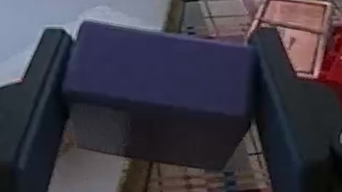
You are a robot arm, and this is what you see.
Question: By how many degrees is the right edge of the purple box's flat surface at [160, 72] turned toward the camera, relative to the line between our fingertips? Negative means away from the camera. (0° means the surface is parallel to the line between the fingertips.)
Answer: -1

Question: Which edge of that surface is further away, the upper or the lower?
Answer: the upper edge

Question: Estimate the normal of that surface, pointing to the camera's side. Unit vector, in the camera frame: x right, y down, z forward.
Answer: (0.05, -0.42, -0.91)

